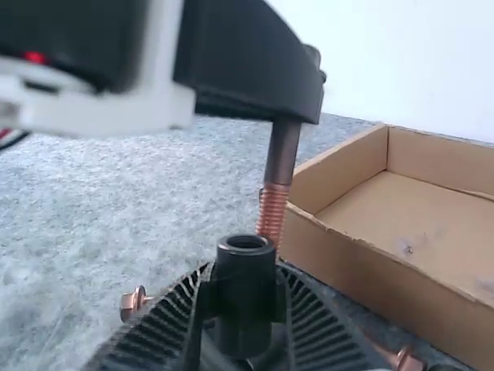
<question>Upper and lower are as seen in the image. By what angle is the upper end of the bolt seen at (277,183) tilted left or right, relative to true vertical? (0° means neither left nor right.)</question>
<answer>8° right.</answer>
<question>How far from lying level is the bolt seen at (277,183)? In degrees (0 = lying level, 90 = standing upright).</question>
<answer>79°.</answer>
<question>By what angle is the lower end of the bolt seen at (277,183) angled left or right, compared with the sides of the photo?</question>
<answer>10° left.</answer>
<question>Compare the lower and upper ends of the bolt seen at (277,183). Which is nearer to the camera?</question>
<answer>The upper end.</answer>
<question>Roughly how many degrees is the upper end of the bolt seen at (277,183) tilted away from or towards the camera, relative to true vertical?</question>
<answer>7° away from the camera.</answer>
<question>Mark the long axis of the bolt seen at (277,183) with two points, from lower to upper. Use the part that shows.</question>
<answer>(266,246) and (288,119)</answer>
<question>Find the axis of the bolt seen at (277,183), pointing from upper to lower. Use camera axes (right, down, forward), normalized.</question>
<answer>(-0.13, 0.93, 0.36)</answer>
